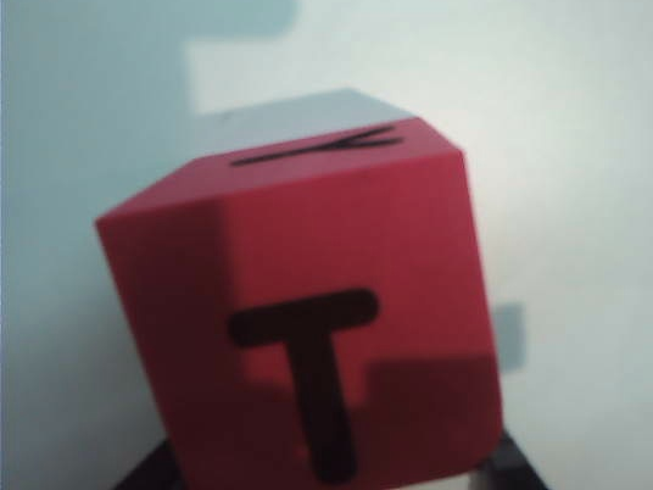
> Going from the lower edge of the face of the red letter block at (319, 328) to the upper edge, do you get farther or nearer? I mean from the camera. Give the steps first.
Normal (right, down, forward): x=0.01, y=0.34, z=-0.94
Result: nearer
